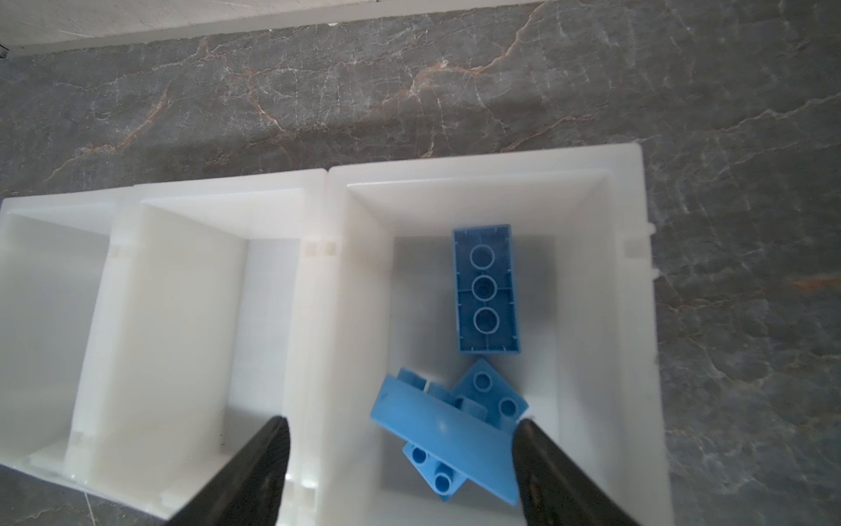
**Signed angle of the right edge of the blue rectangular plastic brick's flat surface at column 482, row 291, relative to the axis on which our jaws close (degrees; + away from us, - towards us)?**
-18

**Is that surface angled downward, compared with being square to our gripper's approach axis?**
nope

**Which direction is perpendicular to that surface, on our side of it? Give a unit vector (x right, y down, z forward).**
(-0.25, -0.11, -0.96)

